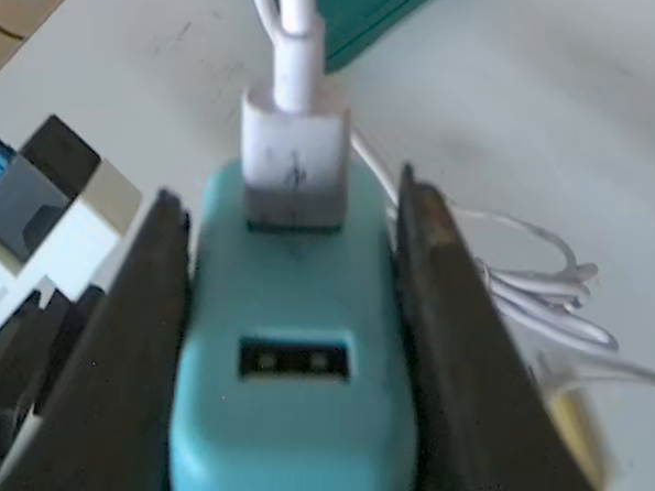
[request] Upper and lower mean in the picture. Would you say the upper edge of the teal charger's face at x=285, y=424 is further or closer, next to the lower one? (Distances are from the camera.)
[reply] further
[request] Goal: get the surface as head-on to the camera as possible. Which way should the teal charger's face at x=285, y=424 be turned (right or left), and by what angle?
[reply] turn it 3° left
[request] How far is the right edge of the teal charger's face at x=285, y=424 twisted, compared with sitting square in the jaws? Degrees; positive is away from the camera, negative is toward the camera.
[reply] 2
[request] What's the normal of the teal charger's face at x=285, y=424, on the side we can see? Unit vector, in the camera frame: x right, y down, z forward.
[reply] [0.07, -0.66, -0.75]
